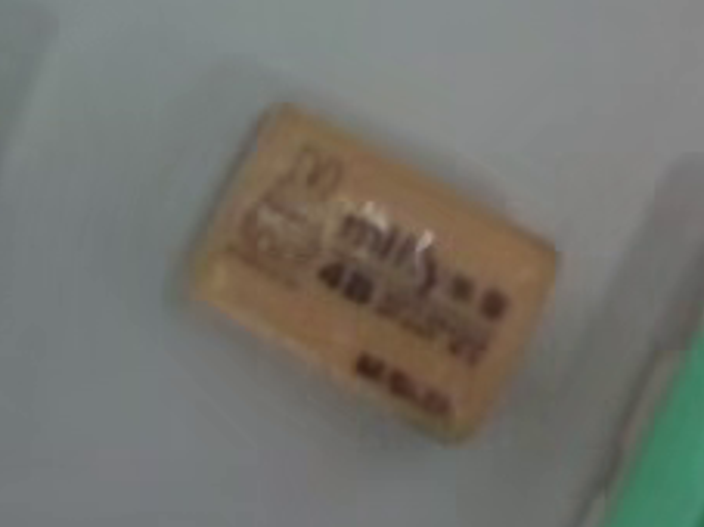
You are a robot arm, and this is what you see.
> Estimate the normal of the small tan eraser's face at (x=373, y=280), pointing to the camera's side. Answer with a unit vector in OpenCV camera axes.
(0.14, 0.00, -0.99)
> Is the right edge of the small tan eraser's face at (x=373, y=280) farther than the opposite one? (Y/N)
Y
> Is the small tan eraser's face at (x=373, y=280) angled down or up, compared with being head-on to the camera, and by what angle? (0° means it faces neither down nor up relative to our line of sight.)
0 degrees
